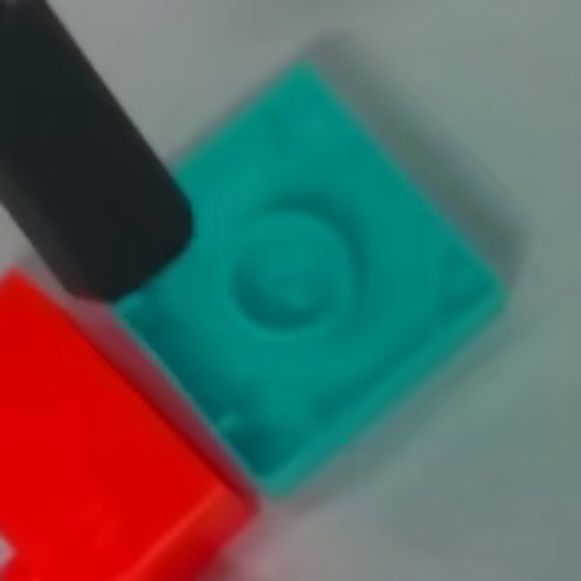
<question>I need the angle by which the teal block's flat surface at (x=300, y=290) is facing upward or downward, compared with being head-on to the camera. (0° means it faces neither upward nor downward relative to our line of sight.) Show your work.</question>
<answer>Normal (right, down, forward): x=-0.10, y=-0.16, z=-0.98
Result: 9° up</answer>
